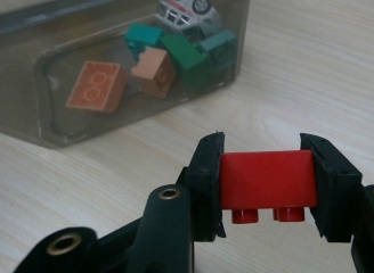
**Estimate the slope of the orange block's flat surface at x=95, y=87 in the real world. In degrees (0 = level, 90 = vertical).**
83°

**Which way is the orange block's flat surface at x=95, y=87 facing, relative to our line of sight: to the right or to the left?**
To the right

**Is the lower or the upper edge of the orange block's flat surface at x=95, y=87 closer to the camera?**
The upper edge

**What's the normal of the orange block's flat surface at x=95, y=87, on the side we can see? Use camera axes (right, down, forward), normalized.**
(0.34, 0.88, -0.34)

